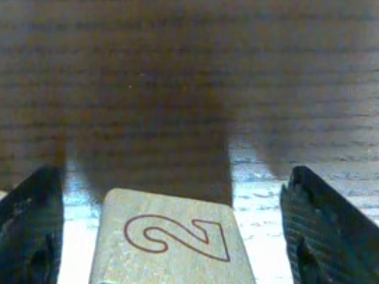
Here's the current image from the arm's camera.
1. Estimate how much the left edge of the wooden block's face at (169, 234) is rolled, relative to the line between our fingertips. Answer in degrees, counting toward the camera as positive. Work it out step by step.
Normal (right, down, forward): x=0.15, y=-0.91, z=-0.40
Line between the fingertips: x=1.00, y=0.00, z=0.04
Result: 7
